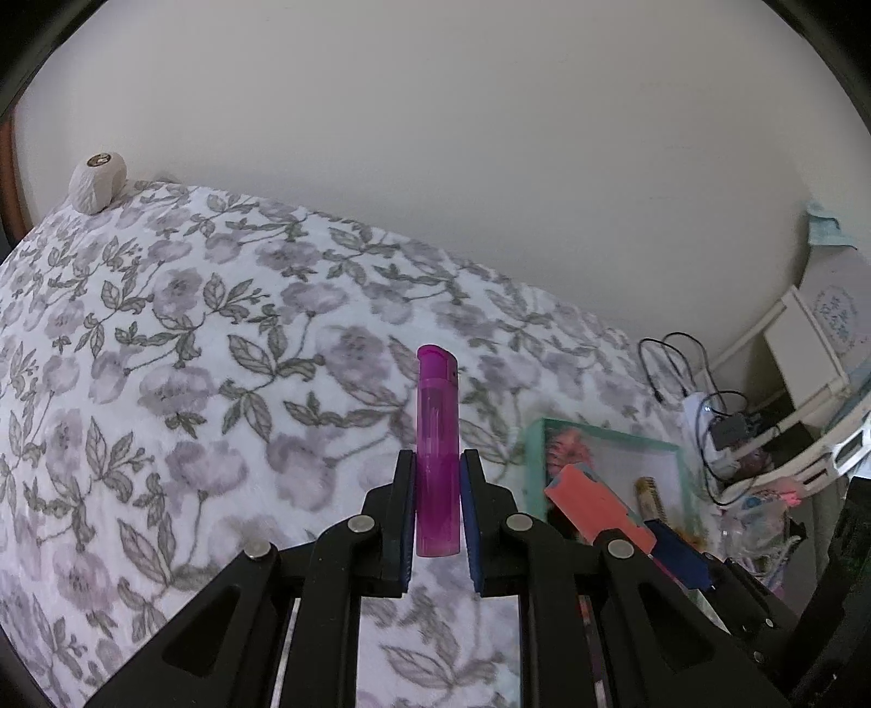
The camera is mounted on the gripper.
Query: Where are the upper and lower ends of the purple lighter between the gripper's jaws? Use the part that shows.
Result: 438,344 and 438,557
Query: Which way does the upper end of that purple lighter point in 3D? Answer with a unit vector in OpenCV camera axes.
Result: (0.00, -0.95, 0.32)
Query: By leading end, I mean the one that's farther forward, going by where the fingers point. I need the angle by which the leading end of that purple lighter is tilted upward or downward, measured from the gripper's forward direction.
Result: upward by 59 deg
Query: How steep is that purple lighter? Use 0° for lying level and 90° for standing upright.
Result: 17 deg
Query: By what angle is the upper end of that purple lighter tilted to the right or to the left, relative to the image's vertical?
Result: 0 deg
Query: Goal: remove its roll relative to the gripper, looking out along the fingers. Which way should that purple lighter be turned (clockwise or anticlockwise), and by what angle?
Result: 0 deg
